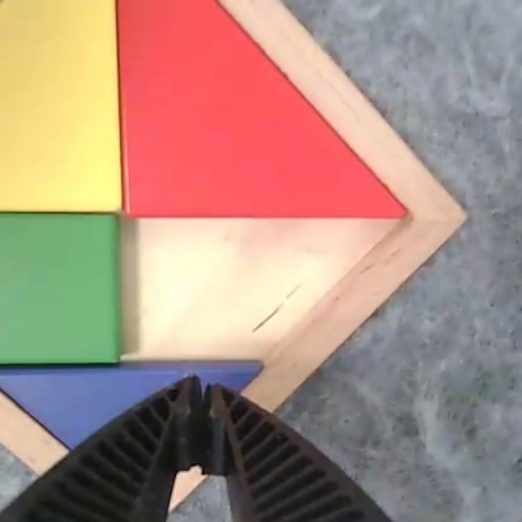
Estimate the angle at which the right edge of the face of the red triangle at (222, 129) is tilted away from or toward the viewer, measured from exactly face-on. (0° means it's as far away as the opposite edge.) away from the viewer by 3 degrees
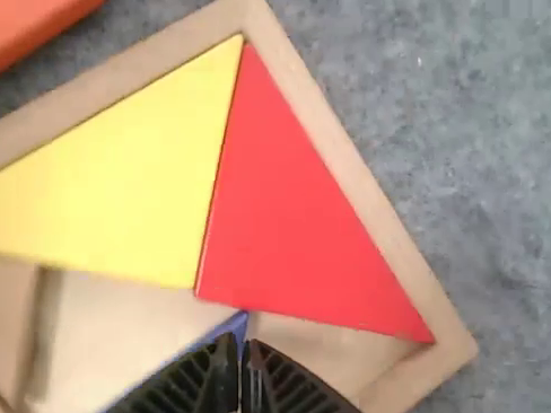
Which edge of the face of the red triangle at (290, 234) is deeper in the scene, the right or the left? the right edge
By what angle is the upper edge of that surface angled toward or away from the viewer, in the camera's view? away from the viewer by 6 degrees
